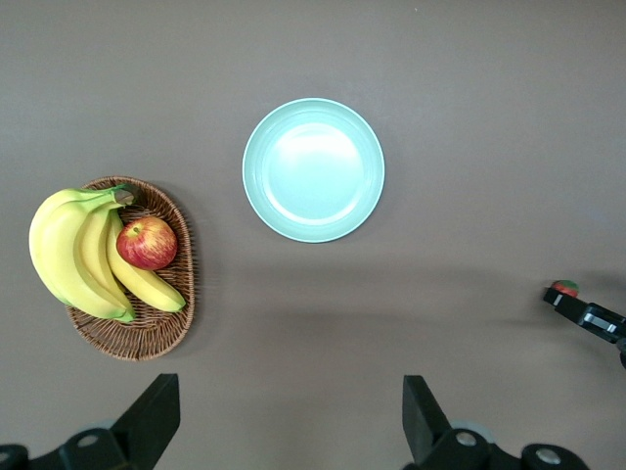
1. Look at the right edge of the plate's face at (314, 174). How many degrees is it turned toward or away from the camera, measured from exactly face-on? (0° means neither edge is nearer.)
4 deg toward the camera
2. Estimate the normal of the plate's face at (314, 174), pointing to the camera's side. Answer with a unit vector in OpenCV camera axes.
[-0.07, 0.13, -0.99]
